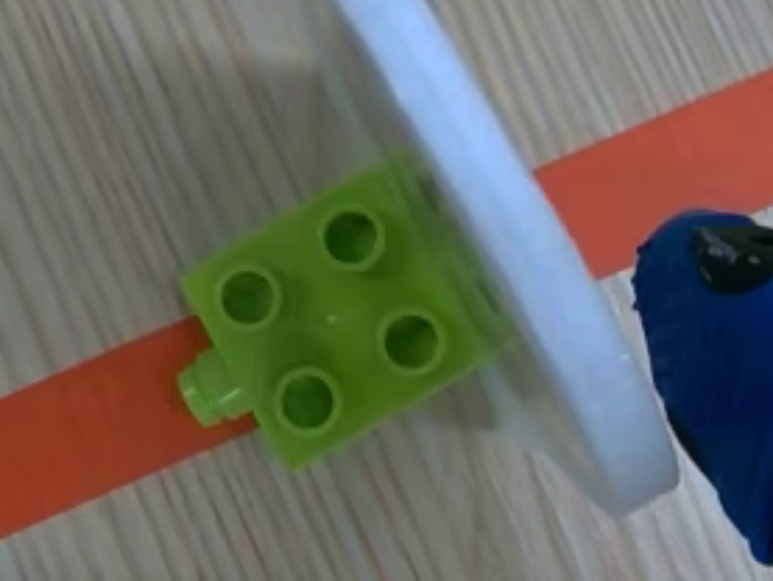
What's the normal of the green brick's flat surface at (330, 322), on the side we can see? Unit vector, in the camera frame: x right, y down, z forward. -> [0.04, 0.01, -1.00]
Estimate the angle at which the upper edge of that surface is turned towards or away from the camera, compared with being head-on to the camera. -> 2 degrees towards
